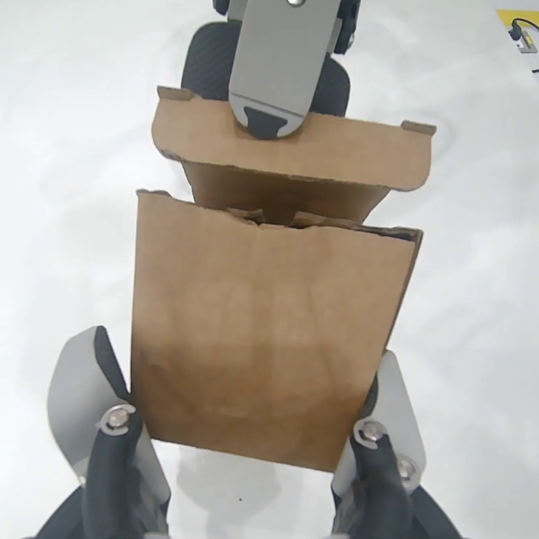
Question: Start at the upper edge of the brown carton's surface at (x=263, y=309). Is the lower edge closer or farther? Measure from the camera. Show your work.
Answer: Normal (right, down, forward): [0.01, 0.07, -1.00]
Result: farther

